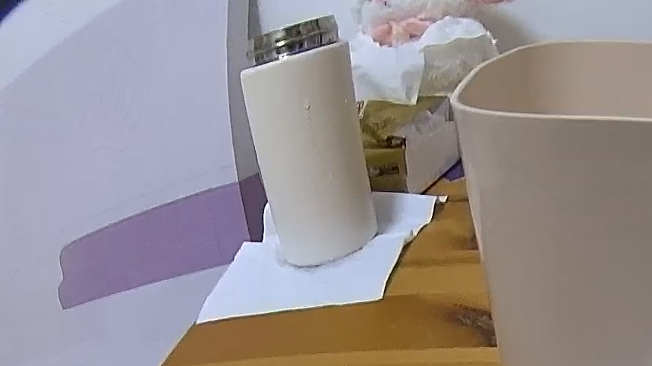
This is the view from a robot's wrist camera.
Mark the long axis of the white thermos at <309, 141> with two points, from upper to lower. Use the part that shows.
<296, 22> and <332, 261>
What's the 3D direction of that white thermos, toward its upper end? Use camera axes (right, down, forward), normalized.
[-0.21, -0.93, -0.29]
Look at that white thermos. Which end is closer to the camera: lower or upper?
upper
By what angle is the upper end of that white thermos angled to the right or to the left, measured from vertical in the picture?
left by 9°
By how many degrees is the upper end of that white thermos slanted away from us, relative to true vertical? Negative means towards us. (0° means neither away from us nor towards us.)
-1
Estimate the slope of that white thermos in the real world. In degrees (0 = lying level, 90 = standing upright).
87°
